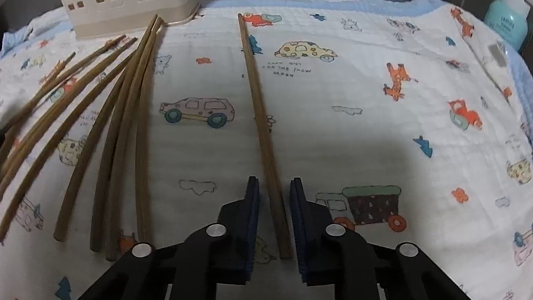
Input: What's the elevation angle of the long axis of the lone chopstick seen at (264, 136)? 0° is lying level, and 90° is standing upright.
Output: 0°
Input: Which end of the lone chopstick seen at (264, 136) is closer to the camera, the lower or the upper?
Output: lower
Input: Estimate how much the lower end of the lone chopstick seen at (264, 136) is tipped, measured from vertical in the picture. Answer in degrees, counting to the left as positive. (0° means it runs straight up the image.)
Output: -11
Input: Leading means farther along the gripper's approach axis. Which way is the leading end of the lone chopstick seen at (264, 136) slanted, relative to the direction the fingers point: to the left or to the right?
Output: left
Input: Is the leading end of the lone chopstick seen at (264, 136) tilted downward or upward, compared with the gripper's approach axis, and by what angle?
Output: 37° up
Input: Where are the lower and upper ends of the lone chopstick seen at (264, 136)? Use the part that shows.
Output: (288, 258) and (241, 13)
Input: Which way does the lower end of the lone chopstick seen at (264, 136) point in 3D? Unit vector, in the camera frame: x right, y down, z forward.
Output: (0.16, 0.83, -0.53)
